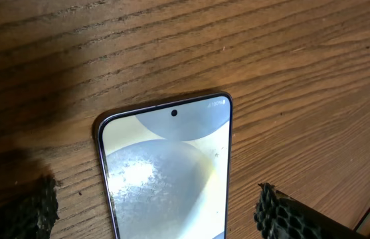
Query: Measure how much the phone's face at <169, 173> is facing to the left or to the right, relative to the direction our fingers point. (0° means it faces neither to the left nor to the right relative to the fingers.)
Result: To the right by 25°.
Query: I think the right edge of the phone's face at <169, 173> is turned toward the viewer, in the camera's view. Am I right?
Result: No.
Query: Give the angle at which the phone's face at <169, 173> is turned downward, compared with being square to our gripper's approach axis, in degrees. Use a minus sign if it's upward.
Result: -7
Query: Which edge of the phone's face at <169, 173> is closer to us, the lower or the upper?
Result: The upper edge.
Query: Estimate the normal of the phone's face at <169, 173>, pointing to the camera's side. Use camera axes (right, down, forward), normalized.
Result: [0.52, 0.30, -0.80]
